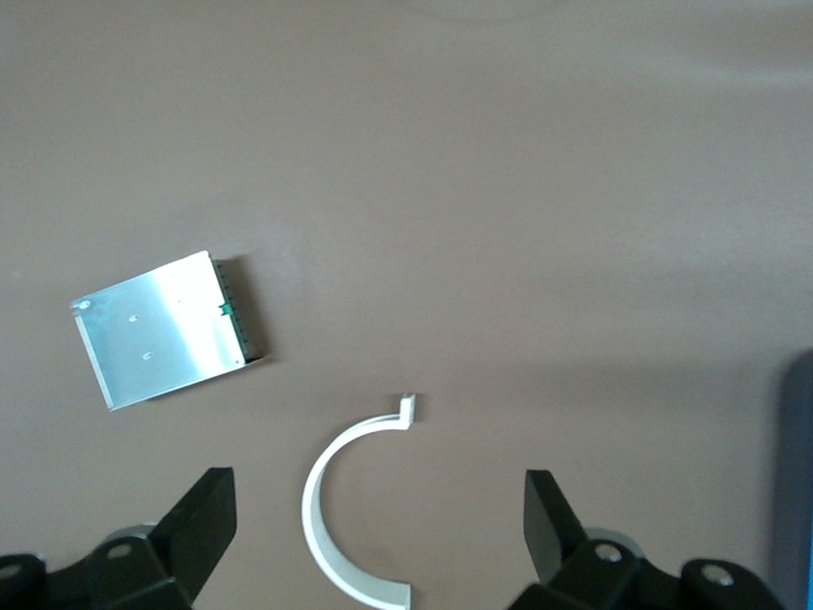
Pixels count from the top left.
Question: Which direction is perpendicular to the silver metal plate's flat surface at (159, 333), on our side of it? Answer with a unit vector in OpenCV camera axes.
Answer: x=-0.13, y=0.08, z=-0.99

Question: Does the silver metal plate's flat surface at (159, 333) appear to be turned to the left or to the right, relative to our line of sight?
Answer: to the left

